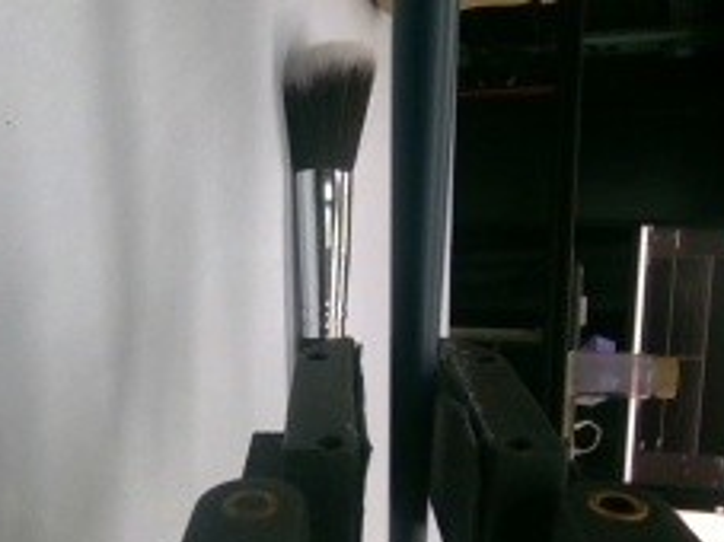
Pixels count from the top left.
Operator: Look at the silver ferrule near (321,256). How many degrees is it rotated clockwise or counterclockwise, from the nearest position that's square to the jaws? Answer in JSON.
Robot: {"direction": "CW", "degrees": 2}
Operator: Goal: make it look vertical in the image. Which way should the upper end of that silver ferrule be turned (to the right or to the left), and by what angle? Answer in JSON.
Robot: {"turn": "left", "degrees": 2}
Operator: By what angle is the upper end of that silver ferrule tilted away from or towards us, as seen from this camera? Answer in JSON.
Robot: {"direction": "away", "degrees": 6}
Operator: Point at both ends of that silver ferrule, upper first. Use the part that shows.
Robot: (325,170) and (318,339)
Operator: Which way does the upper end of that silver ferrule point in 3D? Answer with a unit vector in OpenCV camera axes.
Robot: x=0.04, y=-1.00, z=0.08
